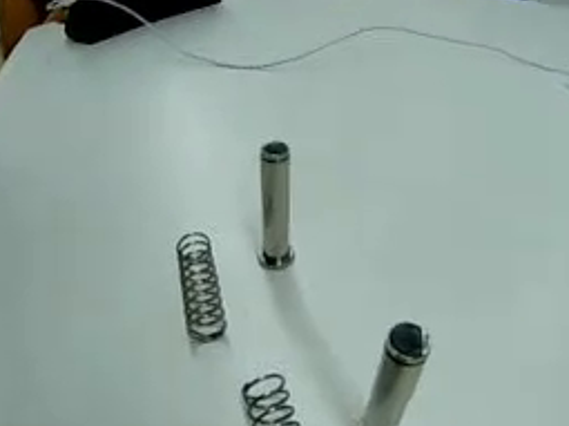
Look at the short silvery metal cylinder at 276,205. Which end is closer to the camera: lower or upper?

upper

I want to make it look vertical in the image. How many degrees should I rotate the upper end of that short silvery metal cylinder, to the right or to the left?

0 degrees

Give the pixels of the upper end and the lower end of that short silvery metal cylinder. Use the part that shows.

275,141 and 276,268

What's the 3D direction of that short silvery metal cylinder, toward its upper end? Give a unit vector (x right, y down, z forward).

(0.00, -0.78, -0.63)

